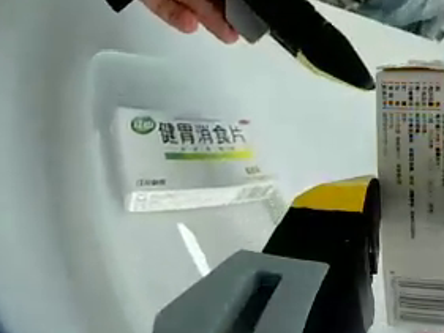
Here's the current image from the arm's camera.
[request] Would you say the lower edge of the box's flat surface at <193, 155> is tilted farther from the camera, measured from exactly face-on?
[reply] Nope.
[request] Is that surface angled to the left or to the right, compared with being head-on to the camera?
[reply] To the right.
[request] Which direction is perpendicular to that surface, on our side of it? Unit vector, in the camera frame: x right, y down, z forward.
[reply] [0.32, -0.50, -0.80]
